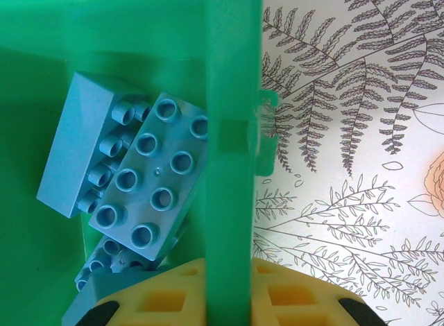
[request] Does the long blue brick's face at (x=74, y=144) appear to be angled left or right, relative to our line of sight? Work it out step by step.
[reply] Normal (right, down, forward): x=-0.14, y=0.18, z=-0.97
Result: Left
